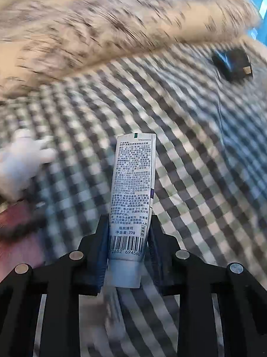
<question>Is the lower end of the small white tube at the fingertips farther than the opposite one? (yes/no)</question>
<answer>No.</answer>
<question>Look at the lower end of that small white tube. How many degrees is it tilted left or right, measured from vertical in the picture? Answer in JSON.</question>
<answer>{"direction": "left", "degrees": 6}</answer>
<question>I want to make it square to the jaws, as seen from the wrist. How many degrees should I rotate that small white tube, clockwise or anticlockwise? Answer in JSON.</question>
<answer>{"turn": "anticlockwise", "degrees": 7}</answer>
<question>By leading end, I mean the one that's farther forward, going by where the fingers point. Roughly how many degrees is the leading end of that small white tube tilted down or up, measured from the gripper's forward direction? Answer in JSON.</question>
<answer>{"direction": "up", "degrees": 55}</answer>
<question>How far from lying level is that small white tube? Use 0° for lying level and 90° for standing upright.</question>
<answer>4 degrees.</answer>
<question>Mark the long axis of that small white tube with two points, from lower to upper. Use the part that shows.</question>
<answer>(x=122, y=288) and (x=138, y=132)</answer>
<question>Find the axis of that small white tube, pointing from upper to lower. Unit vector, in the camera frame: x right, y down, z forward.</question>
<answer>(-0.09, 0.94, -0.33)</answer>
